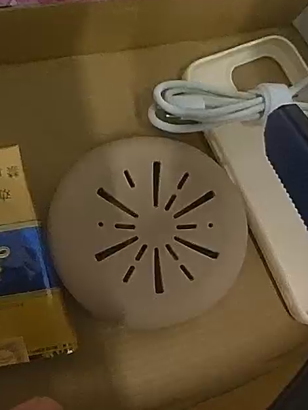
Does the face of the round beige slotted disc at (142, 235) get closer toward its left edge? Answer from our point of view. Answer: yes
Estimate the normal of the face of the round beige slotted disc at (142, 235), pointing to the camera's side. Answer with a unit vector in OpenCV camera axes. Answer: (0.29, -0.20, -0.94)
